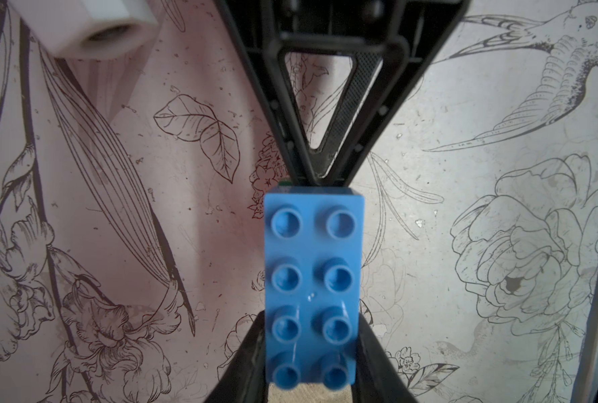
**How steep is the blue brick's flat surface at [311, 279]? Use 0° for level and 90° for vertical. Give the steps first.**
Normal (right, down, forward): (-0.05, 0.12, -0.99)
Up: (0.00, 0.17, -0.99)
Result: 4°

